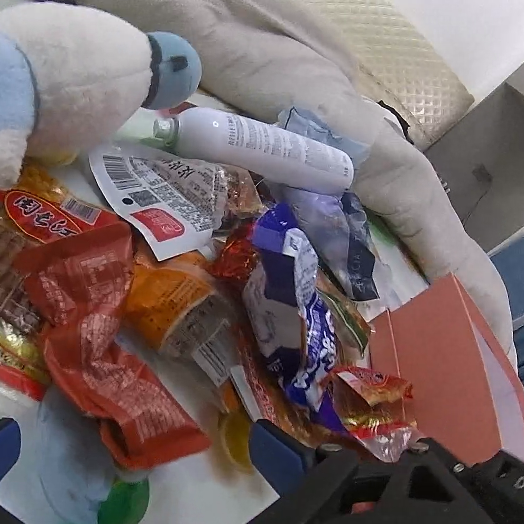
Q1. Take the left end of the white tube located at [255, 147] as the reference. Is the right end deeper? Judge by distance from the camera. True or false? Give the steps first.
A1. Ends: right [351, 182]; left [155, 121]
Axis, left to right (right, down, forward): [0.78, 0.10, 0.62]
Result: true

